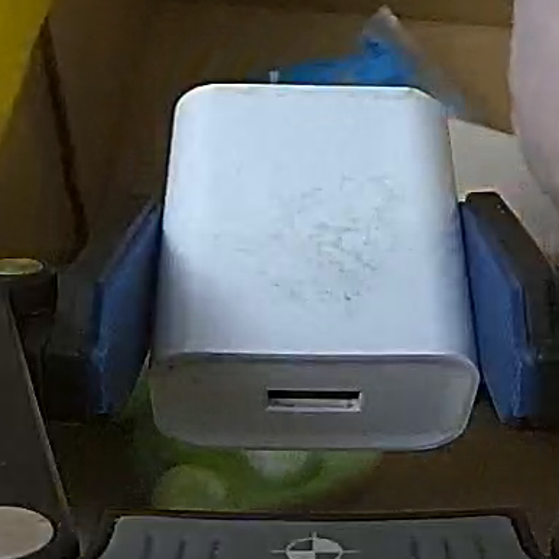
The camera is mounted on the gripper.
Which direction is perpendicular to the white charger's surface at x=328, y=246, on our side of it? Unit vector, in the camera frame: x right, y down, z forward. [-0.01, -0.52, -0.86]
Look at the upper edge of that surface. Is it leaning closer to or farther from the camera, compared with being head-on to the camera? farther
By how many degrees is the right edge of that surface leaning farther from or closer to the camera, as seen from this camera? 2° farther
